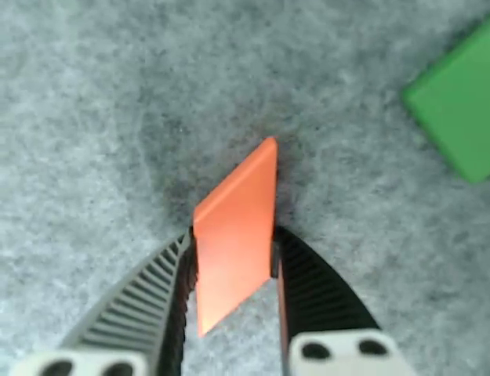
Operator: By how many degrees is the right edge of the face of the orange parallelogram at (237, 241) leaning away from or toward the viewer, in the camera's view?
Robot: 1 deg away
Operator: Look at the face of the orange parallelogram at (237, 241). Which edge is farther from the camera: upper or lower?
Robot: lower
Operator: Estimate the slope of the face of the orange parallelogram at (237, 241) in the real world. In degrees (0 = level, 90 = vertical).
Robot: 6 deg
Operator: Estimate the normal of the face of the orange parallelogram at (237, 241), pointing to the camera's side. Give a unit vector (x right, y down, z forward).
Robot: [0.03, 0.46, -0.89]
